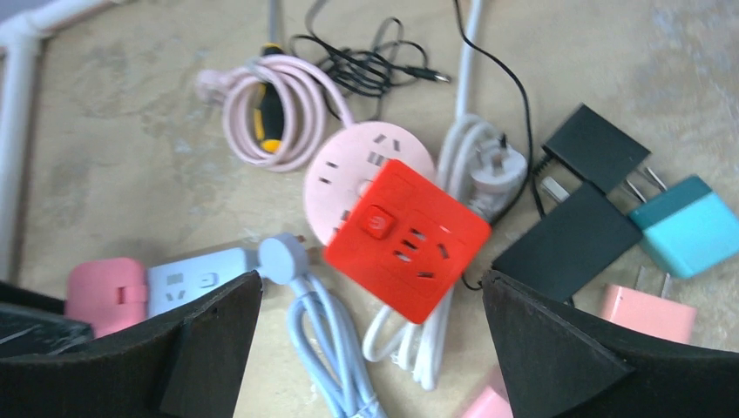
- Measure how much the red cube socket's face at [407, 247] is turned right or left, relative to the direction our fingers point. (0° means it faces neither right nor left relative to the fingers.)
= 7 degrees left.
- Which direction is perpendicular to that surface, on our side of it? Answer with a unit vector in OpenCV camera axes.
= [-0.10, 0.03, -0.99]
